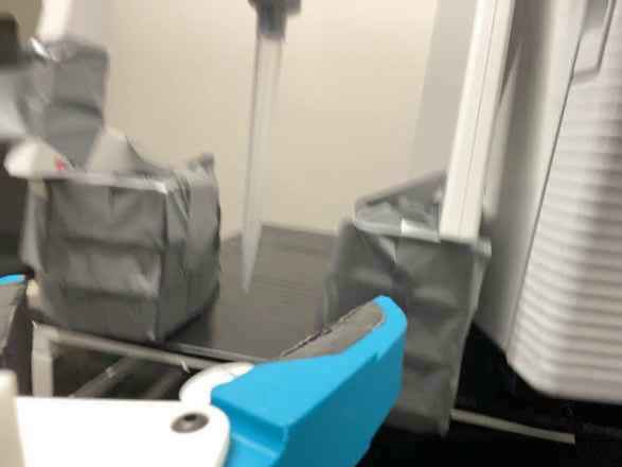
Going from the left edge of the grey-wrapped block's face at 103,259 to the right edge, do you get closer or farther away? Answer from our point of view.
Closer
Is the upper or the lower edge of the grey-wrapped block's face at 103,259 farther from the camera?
Lower
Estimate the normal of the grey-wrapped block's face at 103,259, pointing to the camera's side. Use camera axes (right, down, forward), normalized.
(-0.21, 0.11, -0.97)
